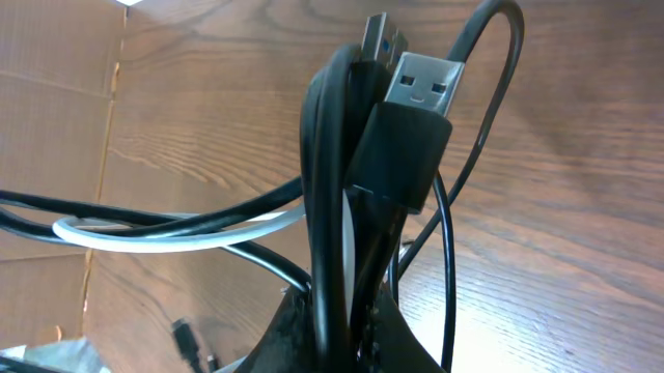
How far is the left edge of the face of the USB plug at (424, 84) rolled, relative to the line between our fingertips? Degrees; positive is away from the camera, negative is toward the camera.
11
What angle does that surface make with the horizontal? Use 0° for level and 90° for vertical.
28°
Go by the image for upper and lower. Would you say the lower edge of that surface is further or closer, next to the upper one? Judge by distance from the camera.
closer
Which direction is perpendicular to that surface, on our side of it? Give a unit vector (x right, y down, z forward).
(-0.18, -0.15, -0.97)
